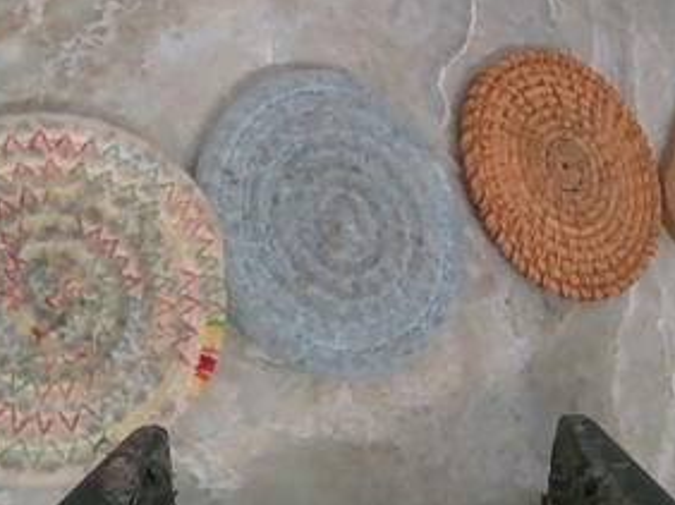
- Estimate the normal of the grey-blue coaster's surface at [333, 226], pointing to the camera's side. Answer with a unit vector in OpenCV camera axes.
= [0.48, -0.23, -0.85]
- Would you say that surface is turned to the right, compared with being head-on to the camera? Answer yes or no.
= Yes
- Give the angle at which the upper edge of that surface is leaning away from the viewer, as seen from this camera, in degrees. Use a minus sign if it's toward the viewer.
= 17
